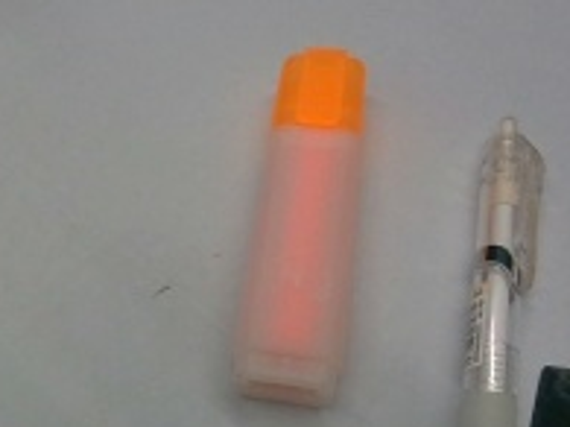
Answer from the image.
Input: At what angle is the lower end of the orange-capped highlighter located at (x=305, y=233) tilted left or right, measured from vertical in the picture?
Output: 7 deg left
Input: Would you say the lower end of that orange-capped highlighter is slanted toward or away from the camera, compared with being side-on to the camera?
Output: Toward
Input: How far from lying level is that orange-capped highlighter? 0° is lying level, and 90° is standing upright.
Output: 2 deg
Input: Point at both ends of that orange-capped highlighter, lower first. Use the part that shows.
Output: (x=283, y=401) and (x=328, y=48)
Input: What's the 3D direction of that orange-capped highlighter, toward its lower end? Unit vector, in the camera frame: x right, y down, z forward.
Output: (-0.10, 0.75, -0.65)
